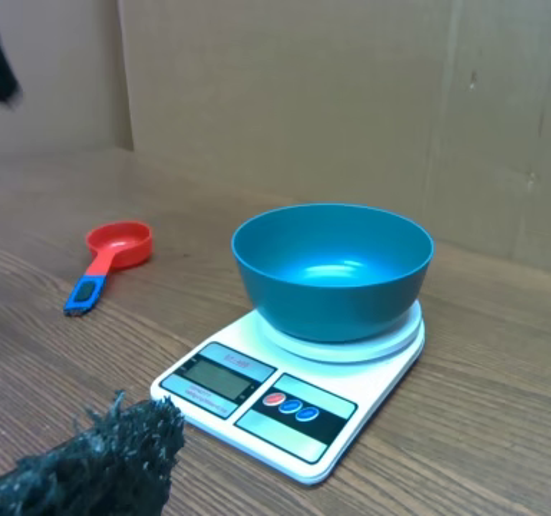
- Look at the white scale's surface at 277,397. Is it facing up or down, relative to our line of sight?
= Up.
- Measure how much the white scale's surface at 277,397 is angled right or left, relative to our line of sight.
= 9 deg left.
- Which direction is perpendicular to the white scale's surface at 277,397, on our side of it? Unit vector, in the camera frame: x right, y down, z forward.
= (-0.09, -0.86, -0.50)
